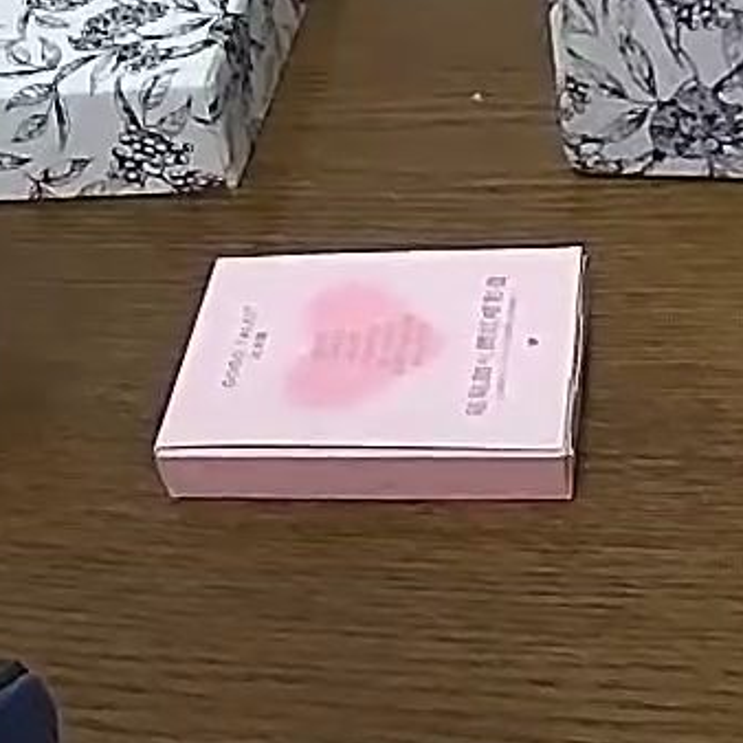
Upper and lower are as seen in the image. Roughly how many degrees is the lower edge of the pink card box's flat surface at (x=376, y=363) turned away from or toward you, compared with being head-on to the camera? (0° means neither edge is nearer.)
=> 46° toward
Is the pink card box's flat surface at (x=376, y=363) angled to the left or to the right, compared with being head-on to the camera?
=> left
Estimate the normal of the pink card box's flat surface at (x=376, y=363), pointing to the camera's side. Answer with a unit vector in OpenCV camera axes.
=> (-0.17, -0.70, -0.69)
